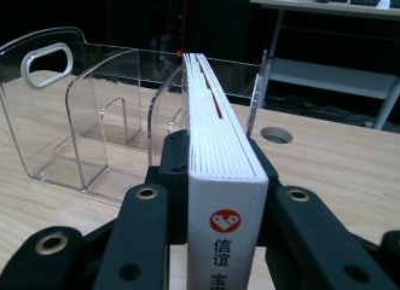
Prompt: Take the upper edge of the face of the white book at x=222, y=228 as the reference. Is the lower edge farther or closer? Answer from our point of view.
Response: Farther

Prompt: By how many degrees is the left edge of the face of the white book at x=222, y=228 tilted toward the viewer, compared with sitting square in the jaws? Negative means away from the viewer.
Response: 0

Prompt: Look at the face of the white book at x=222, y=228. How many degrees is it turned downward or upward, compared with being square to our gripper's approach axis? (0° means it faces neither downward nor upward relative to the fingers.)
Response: 4 deg down

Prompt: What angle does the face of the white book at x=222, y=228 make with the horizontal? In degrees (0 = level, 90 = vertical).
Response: 78 deg

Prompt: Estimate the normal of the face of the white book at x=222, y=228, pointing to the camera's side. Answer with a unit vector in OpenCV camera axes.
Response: [0.05, 0.37, -0.93]

